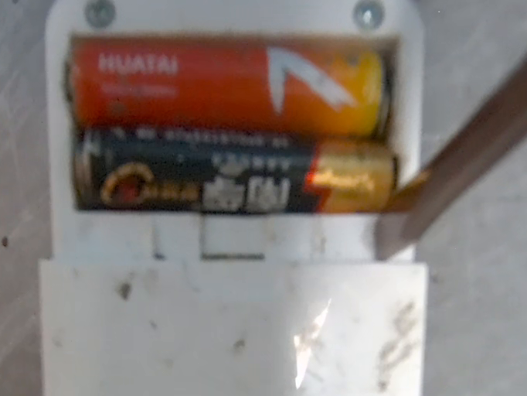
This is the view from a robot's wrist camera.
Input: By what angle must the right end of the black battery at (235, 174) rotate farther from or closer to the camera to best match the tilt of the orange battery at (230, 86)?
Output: 0 deg
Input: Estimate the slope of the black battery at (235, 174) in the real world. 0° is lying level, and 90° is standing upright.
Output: 26 deg
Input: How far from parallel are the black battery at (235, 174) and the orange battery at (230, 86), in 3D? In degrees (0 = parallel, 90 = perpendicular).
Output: 2 deg
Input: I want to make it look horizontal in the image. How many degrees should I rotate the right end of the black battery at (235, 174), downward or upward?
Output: Turn it 3 deg upward
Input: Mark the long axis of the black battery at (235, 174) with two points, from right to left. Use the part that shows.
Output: (396, 182) and (74, 166)
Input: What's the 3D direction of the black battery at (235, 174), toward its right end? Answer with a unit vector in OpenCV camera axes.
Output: x=1.00, y=0.05, z=0.04
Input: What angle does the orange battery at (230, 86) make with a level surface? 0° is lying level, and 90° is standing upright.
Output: 26 deg
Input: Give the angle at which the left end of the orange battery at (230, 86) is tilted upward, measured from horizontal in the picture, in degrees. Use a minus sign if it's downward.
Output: 5
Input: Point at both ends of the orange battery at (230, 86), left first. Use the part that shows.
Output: (67, 73) and (389, 99)
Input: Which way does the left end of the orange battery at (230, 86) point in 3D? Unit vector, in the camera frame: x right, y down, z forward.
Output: x=-1.00, y=-0.08, z=-0.05
